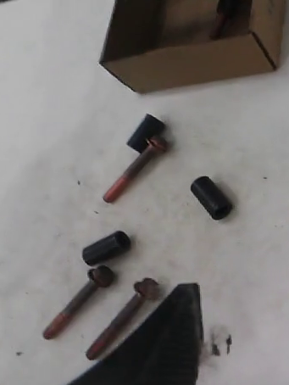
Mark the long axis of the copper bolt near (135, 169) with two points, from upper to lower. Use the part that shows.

(162, 137) and (106, 201)

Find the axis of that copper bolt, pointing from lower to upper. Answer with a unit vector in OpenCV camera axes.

x=0.63, y=-0.74, z=-0.22

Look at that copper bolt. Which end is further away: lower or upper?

the lower end

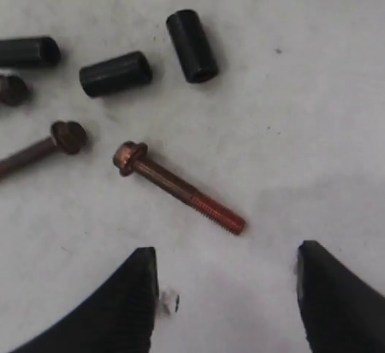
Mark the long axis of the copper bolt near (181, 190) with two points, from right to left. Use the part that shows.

(242, 230) and (117, 149)

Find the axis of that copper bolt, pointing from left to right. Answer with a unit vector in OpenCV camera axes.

x=0.83, y=0.53, z=-0.18

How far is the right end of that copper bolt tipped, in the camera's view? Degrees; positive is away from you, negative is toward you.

-11

